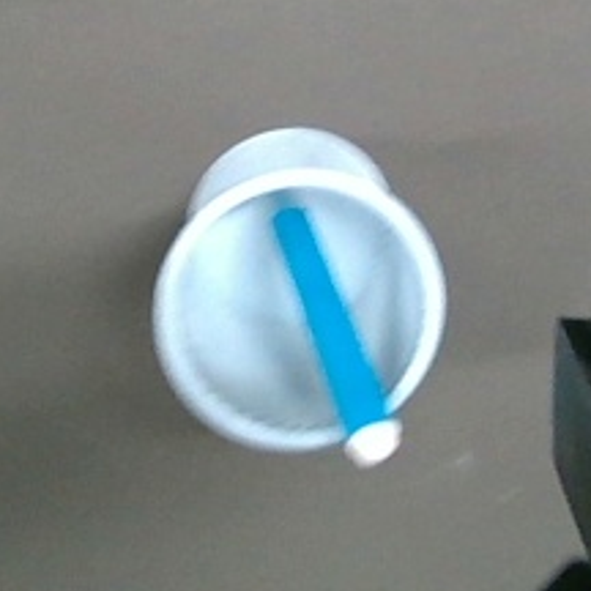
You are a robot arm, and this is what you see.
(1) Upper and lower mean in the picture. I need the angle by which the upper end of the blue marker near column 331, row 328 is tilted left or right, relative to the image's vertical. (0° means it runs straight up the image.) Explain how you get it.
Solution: Ends: upper column 284, row 203; lower column 381, row 461
Result: Left by 20°.
